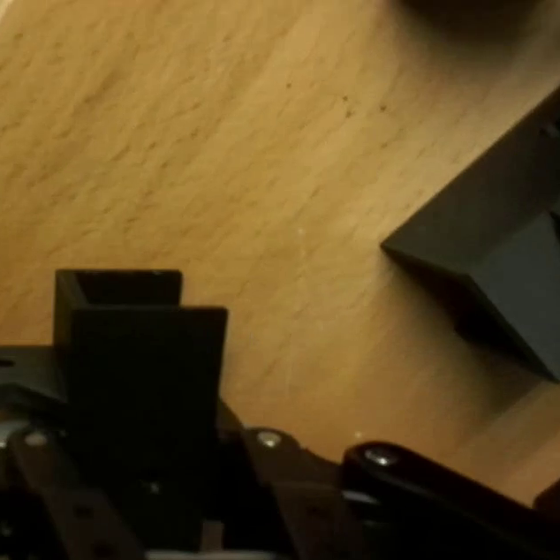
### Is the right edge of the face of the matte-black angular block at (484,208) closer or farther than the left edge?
Closer.

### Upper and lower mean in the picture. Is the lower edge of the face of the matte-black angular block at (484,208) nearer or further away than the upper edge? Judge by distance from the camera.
Nearer.

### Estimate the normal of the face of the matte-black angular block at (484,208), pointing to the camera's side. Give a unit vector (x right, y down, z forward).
[-0.59, -0.65, -0.48]

